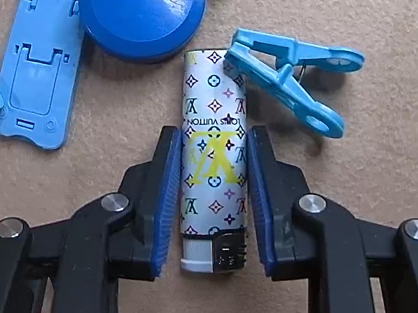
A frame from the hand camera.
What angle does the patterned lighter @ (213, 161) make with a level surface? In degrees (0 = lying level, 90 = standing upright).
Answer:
2 deg.
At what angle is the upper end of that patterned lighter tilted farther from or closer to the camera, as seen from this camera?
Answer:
2 deg closer.
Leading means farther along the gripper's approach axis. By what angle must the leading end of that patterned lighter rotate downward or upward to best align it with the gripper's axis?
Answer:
Turn it 58 deg down.
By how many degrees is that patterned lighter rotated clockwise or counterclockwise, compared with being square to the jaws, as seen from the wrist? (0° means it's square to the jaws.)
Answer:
1 deg CW.
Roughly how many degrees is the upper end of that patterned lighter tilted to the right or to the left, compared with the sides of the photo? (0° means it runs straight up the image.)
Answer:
1 deg right.
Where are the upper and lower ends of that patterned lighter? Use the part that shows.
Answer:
(215, 50) and (212, 272)
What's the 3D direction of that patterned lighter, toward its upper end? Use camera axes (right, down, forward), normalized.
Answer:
(0.01, -1.00, -0.01)
